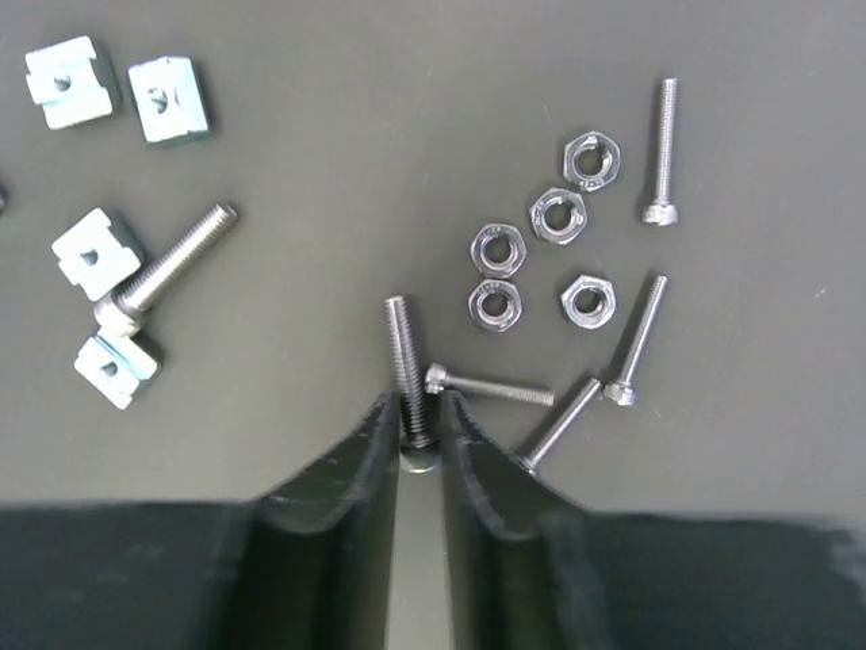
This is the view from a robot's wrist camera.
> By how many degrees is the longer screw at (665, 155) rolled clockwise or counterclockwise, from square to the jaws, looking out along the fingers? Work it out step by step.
Ends: upper (670, 79); lower (660, 225)
Axis, lower to upper (right, down, forward): x=0.01, y=-0.99, z=-0.15
Fingers: x=0.00, y=-0.76, z=0.65
Result: 0 degrees
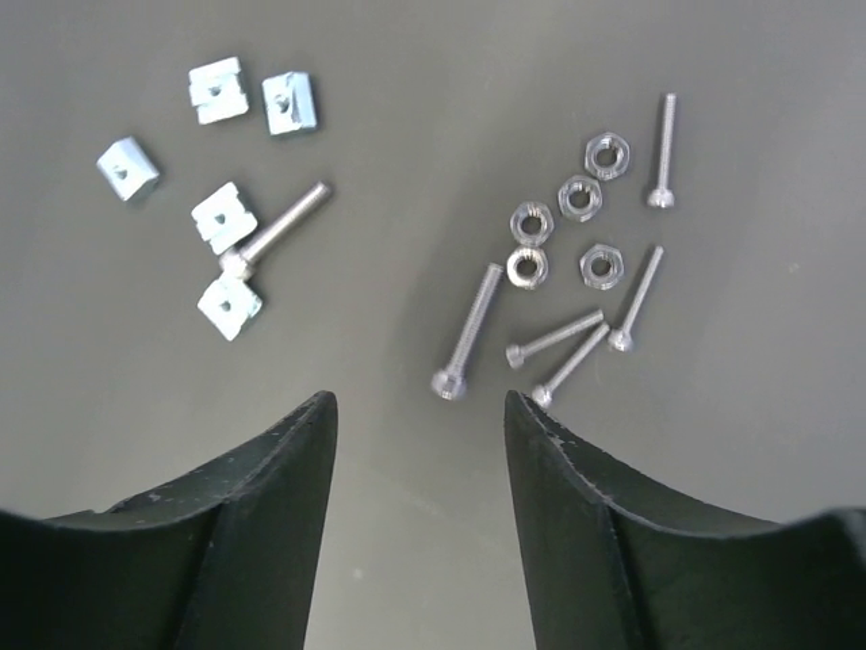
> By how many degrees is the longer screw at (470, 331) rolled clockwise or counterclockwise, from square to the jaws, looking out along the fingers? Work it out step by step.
Ends: upper (497, 264); lower (443, 398)
Axis, lower to upper (right, down, forward): x=0.35, y=-0.91, z=-0.20
Fingers: x=0.00, y=-0.76, z=0.65
Result: 25 degrees clockwise
